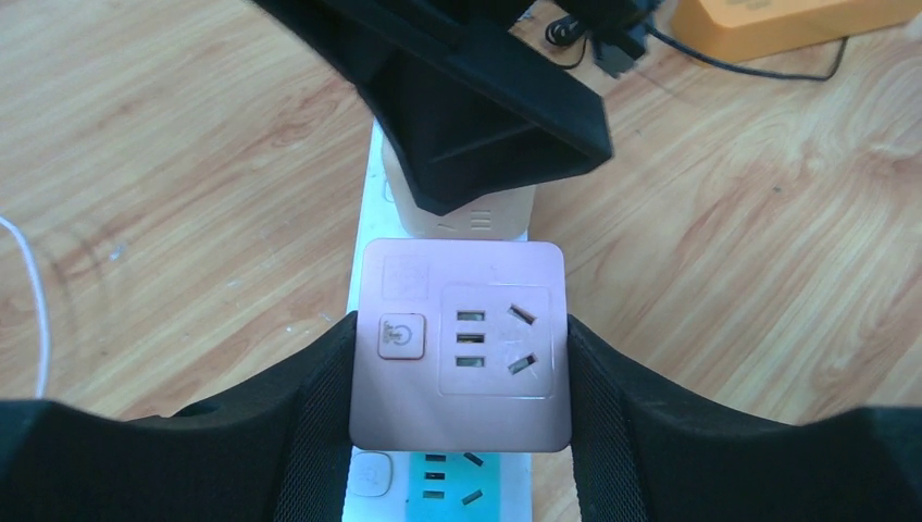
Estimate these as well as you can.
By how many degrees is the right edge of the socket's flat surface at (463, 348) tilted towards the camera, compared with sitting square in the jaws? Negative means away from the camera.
-2
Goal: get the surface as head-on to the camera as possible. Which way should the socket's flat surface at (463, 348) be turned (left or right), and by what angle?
turn it 1 deg left
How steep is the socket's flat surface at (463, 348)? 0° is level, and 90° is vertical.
7 deg
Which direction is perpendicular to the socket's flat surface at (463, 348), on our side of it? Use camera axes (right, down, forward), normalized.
[0.02, -0.30, -0.95]
